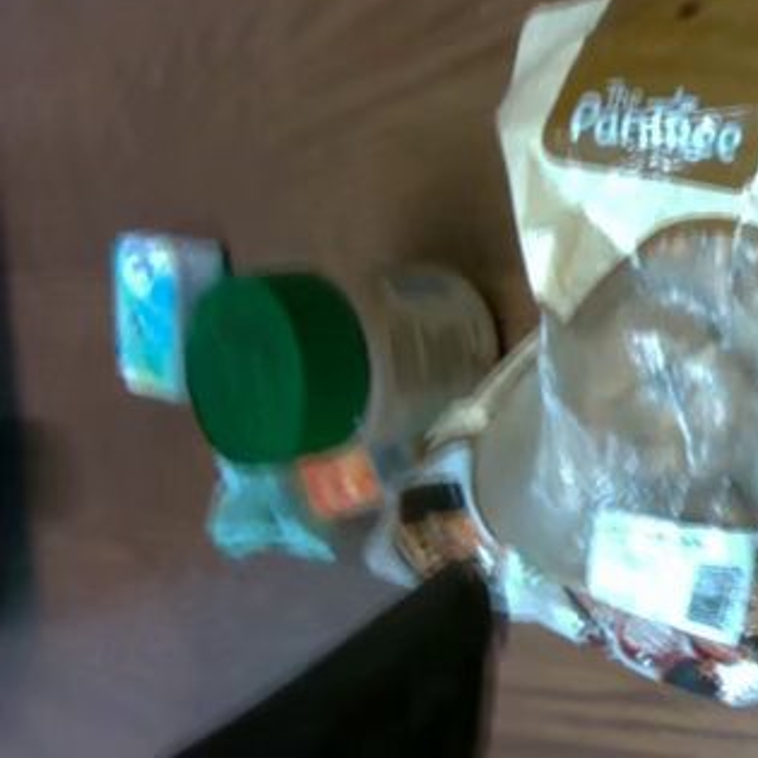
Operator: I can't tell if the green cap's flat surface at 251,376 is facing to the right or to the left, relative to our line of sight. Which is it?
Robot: to the left
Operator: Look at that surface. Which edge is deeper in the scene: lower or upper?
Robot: the lower edge
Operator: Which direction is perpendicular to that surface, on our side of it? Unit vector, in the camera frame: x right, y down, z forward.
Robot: x=-0.78, y=0.13, z=-0.61
